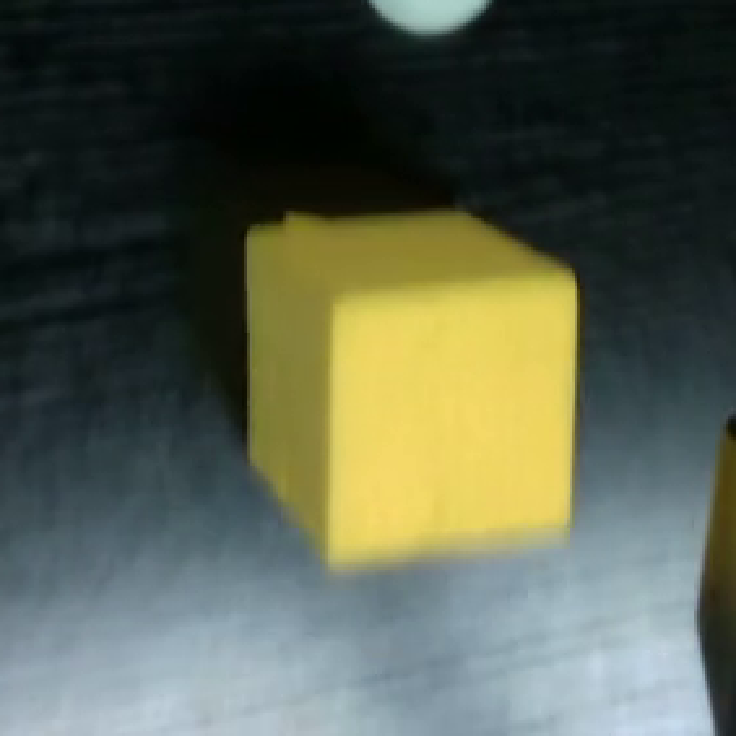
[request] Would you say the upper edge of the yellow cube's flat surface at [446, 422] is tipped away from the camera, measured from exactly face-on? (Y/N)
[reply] N
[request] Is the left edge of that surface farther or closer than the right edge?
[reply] closer
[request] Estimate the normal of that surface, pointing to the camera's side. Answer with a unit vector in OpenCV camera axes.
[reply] [0.32, 0.26, -0.91]
